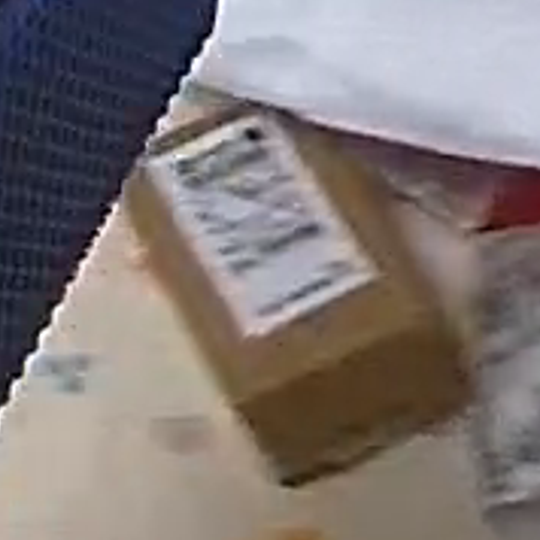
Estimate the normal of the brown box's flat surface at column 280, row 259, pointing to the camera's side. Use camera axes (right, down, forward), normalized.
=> x=-0.23, y=-0.50, z=-0.84
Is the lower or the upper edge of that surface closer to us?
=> Lower
